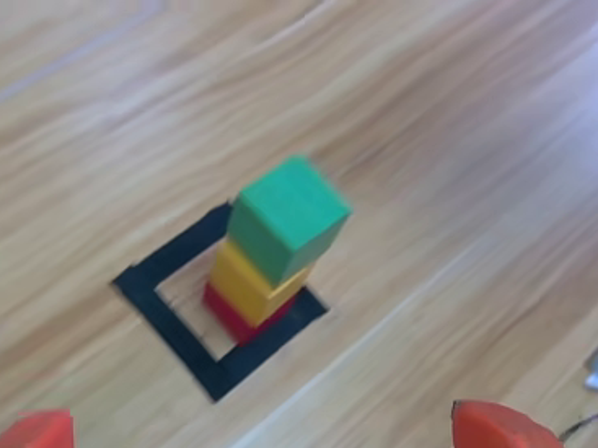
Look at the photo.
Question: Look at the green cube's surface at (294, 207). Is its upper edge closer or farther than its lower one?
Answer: Farther.

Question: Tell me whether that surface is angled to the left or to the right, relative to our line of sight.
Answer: To the right.

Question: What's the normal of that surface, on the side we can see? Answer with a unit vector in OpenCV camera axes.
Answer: (0.27, -0.52, -0.81)

